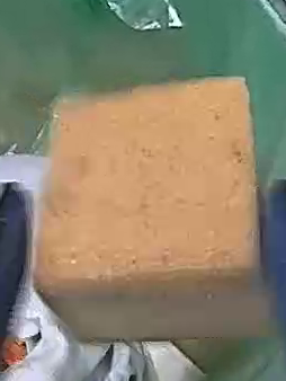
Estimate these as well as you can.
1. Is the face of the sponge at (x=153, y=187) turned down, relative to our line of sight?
No.
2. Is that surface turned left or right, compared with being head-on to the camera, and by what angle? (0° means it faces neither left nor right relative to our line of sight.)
Left by 7°.
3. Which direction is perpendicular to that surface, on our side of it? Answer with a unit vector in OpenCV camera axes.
(-0.13, -0.47, -0.88)
